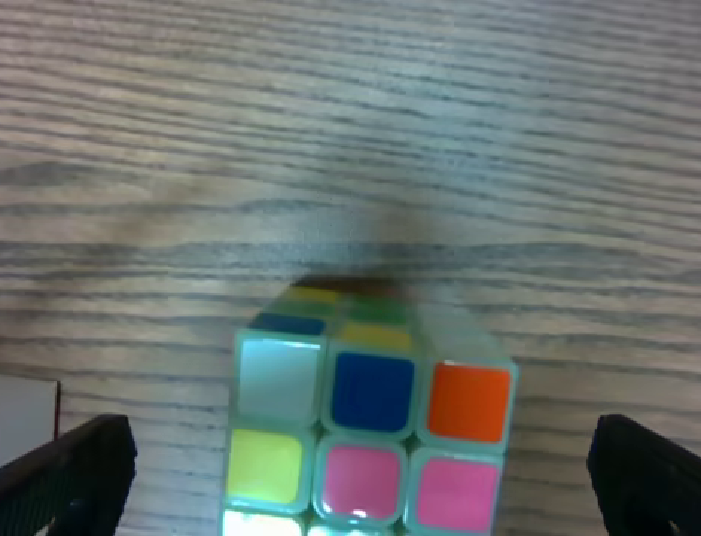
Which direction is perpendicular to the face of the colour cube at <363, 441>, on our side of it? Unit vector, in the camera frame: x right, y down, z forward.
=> (-0.05, 0.12, -0.99)
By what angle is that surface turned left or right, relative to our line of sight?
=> 1° left
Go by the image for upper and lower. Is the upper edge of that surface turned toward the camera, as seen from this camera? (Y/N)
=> Y
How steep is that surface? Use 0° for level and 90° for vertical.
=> 0°
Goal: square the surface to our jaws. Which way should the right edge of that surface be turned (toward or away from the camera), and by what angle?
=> turn it 2° away from the camera
